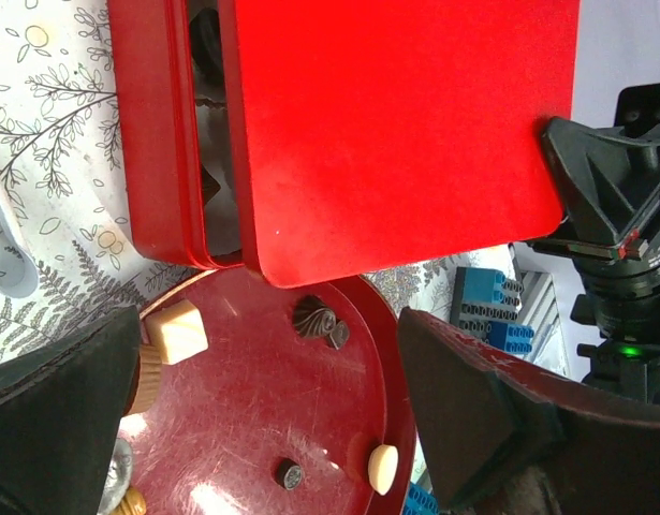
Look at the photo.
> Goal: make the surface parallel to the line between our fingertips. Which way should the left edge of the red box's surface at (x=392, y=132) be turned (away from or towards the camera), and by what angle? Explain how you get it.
Normal (right, down, forward): [0.57, 0.10, -0.82]
Line between the fingertips: [0.99, 0.00, 0.11]
Result: Turn it 28 deg away from the camera.
